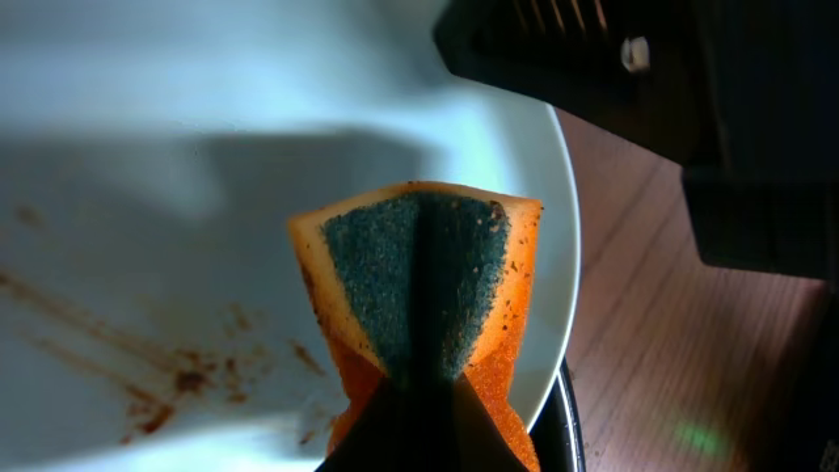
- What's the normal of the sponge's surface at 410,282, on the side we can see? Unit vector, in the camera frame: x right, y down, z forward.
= [-0.03, -0.16, -0.99]
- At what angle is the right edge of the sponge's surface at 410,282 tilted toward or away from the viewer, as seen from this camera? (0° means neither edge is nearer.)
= Toward by 3°
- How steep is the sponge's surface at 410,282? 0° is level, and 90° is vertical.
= 26°
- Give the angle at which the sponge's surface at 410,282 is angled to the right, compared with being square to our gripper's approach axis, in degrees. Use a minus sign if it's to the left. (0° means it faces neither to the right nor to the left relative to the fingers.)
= -2
